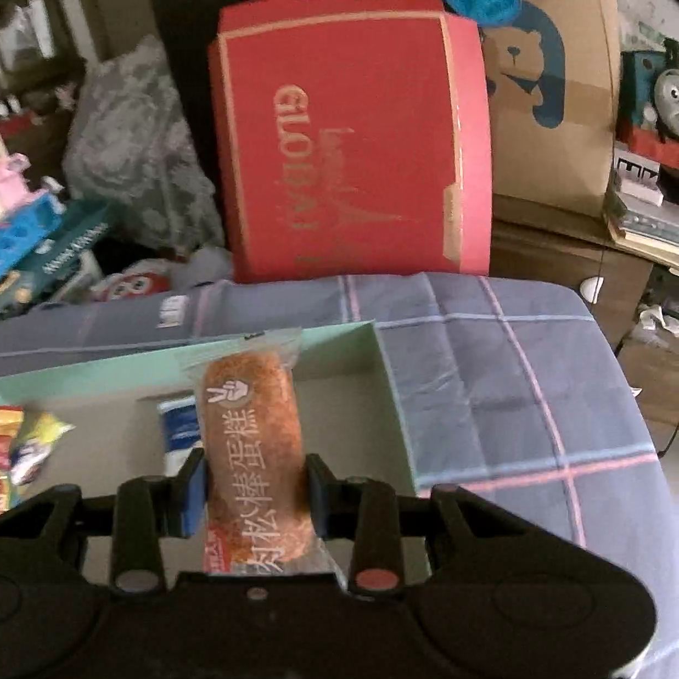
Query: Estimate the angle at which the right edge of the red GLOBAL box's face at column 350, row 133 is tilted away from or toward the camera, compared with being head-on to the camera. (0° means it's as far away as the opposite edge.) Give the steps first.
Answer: Normal (right, down, forward): [-0.15, 0.42, -0.89]
Result: 6 deg toward.
